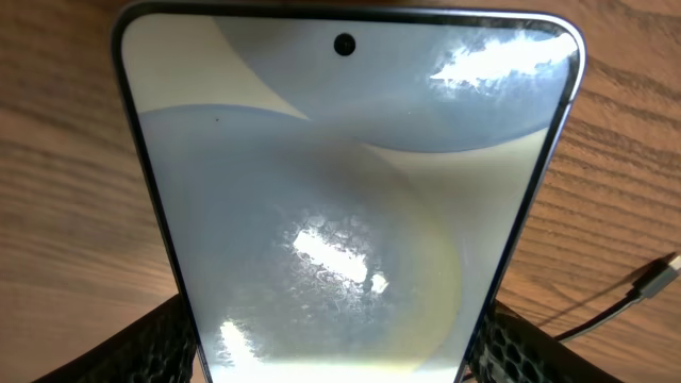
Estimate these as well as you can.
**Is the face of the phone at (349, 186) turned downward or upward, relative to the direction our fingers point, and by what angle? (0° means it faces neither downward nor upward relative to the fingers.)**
3 degrees downward

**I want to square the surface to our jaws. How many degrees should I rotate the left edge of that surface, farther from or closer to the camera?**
turn it 1 degree closer to the camera

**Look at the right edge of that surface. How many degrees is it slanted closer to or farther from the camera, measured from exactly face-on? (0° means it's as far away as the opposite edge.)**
0 degrees

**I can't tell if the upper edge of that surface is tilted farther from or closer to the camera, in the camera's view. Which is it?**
closer to the camera

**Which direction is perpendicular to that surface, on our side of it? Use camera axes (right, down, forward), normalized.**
(-0.02, 0.48, -0.88)

